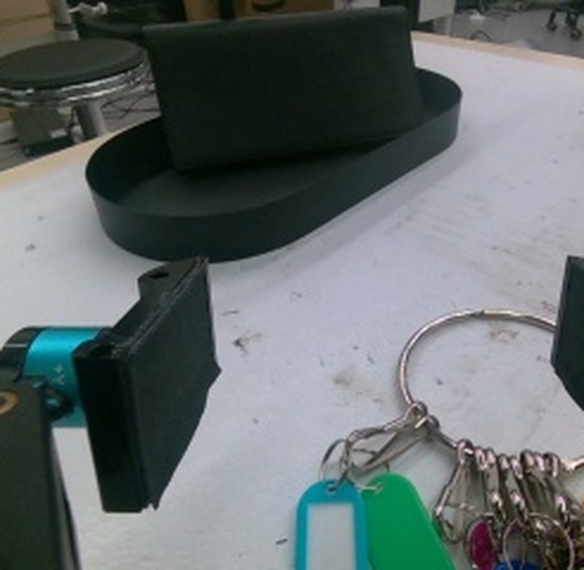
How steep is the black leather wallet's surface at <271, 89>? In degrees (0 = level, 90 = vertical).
64 degrees
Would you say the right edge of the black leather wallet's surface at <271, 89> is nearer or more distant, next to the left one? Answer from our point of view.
more distant
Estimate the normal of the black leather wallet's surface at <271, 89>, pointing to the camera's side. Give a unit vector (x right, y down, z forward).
x=0.20, y=0.17, z=-0.96
